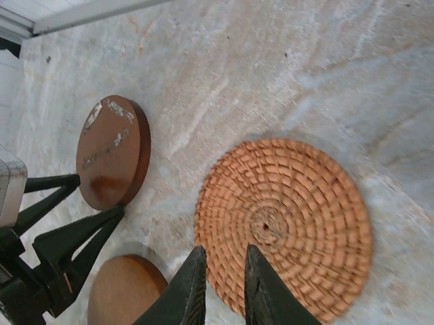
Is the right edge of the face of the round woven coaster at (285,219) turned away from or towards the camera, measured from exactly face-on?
towards
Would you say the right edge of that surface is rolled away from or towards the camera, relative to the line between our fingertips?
towards
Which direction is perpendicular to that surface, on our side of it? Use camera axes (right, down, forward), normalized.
x=-0.59, y=-0.11, z=-0.80
